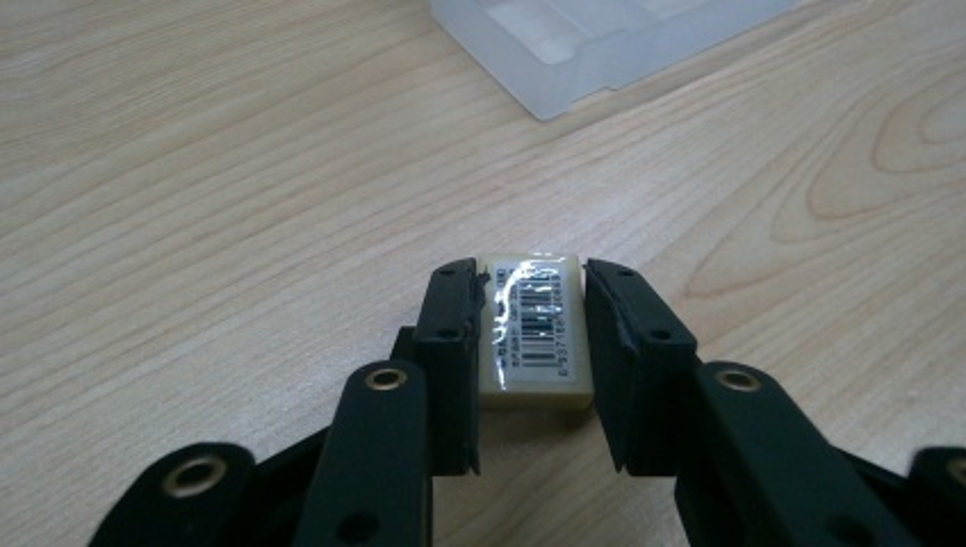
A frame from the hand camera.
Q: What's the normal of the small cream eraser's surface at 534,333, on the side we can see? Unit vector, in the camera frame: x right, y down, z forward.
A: (0.04, -0.57, -0.82)
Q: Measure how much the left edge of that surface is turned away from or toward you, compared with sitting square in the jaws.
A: 2 deg toward
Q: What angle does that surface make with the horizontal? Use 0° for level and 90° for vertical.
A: 5 deg
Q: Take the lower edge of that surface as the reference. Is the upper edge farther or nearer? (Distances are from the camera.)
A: Farther
